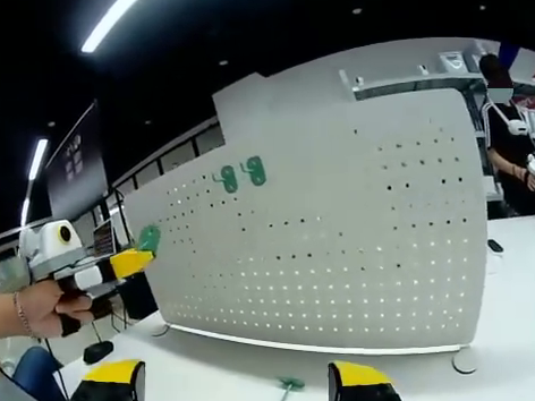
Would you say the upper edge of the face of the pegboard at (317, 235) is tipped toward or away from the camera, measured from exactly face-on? toward
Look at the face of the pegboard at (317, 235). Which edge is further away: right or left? left
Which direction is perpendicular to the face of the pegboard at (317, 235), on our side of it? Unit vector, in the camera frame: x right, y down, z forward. [-0.44, 0.14, -0.89]
